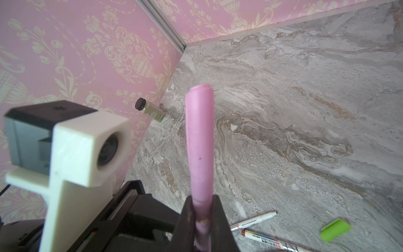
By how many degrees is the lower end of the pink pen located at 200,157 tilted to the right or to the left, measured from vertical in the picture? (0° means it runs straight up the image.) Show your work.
Ends: lower 202,251; upper 198,84
Result: 1 deg right
